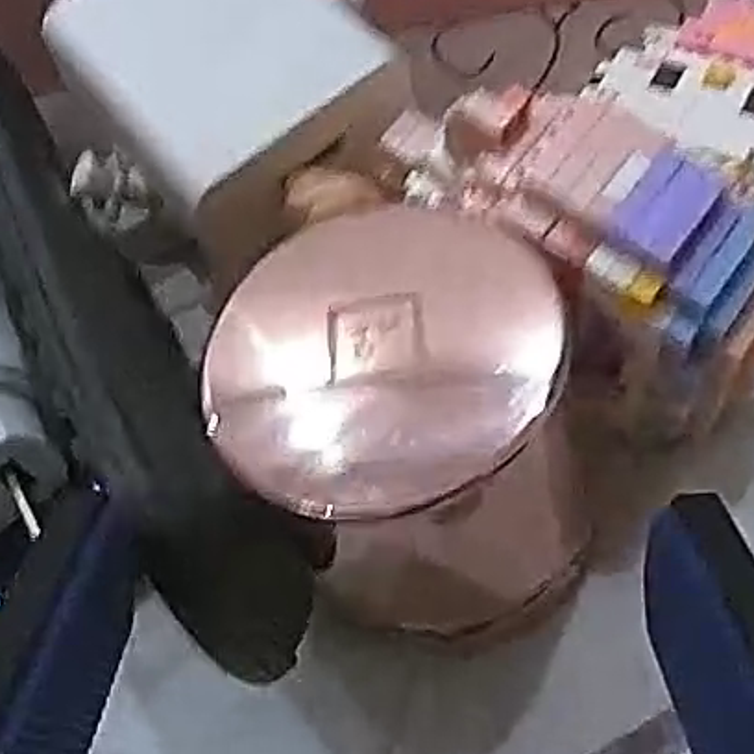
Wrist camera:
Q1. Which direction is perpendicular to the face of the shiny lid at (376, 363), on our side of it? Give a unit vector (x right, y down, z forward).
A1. [-0.23, -0.45, -0.86]

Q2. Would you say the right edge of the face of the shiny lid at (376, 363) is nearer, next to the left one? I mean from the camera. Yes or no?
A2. Yes

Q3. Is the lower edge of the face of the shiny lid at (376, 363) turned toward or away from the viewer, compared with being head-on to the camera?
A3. Toward the viewer

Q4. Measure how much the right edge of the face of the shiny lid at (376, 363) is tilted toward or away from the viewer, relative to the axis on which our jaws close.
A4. Toward the viewer by 13 degrees

